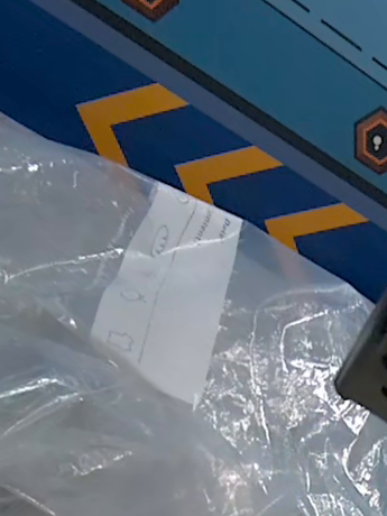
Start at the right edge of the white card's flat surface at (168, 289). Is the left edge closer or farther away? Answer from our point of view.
closer
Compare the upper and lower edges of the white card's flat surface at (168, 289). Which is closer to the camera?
the lower edge
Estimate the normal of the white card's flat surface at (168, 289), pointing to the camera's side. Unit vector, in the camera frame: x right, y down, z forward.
x=0.36, y=-0.57, z=-0.74
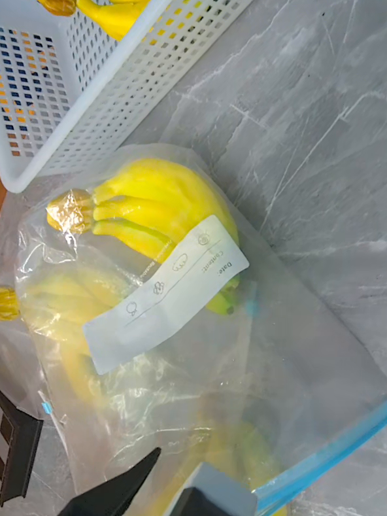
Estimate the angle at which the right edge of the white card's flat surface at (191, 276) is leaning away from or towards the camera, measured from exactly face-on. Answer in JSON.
{"direction": "towards", "degrees": 32}
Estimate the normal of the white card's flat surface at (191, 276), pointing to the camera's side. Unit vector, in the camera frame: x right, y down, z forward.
x=-0.50, y=-0.30, z=-0.81
